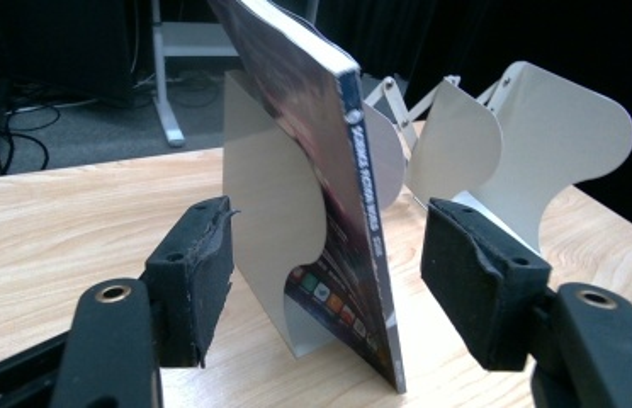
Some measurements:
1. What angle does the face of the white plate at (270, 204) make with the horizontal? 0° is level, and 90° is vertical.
90°.
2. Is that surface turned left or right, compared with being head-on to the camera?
Left.
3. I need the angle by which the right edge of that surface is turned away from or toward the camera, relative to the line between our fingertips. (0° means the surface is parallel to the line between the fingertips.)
Toward by 59°.
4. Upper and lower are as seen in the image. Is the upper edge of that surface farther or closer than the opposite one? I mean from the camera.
Closer.
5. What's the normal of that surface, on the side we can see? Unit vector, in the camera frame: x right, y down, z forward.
[-0.83, 0.24, -0.51]
